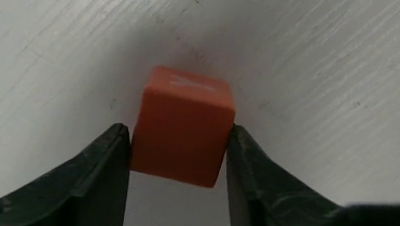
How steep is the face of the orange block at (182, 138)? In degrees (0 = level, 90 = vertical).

1°.

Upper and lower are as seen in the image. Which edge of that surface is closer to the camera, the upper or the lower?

Upper.

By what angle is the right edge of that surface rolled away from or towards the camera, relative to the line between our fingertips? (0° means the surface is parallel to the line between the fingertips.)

0°.

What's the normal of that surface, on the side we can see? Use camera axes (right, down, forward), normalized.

(0.00, 0.32, -0.95)

